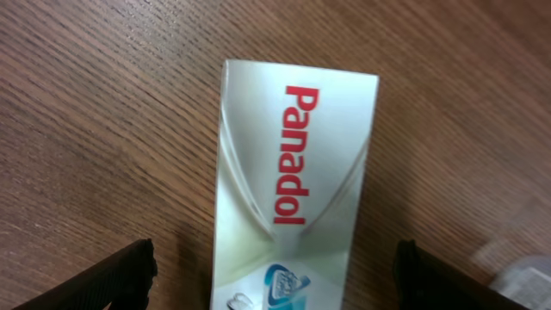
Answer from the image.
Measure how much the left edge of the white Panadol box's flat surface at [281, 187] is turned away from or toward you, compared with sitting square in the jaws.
7 degrees toward me
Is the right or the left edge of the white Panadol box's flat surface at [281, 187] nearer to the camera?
the left edge
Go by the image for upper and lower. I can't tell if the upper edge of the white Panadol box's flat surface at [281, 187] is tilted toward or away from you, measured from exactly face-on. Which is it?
toward me
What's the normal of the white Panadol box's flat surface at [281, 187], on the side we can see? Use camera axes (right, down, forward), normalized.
x=0.12, y=0.19, z=-0.97
